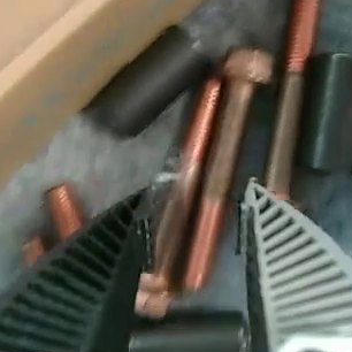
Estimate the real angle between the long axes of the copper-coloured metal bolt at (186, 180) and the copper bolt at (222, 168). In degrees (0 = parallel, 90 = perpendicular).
3 deg
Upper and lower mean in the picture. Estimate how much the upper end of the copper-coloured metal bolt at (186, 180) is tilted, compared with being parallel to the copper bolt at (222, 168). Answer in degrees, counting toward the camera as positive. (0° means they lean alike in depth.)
-2
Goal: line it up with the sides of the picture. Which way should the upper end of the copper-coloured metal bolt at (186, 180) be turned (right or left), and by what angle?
turn it 15 deg left
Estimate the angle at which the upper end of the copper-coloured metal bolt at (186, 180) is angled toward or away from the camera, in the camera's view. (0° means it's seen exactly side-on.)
0 deg
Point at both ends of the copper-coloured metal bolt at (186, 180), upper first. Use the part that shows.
(214, 78) and (157, 287)
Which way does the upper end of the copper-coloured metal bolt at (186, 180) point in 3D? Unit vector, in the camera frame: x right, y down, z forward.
(0.27, -0.96, -0.01)
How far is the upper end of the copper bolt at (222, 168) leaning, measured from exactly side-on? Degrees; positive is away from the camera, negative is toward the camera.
-1
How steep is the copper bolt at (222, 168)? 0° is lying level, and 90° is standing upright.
0 deg
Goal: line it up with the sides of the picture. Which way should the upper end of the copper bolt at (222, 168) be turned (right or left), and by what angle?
turn it 13 deg left
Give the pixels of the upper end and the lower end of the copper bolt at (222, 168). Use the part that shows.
(250, 48) and (193, 291)
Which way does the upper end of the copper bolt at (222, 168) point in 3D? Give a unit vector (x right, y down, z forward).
(0.23, -0.97, -0.05)
